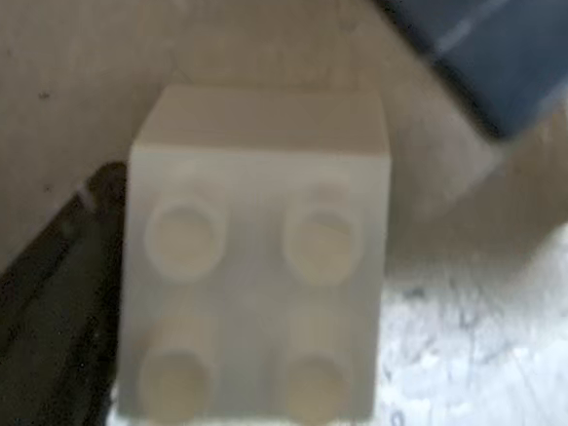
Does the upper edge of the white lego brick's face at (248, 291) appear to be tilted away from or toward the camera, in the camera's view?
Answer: Toward.
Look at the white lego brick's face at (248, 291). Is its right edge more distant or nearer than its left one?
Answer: Nearer.
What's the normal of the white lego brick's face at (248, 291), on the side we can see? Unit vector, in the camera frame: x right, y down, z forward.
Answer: (-0.09, 0.45, -0.89)
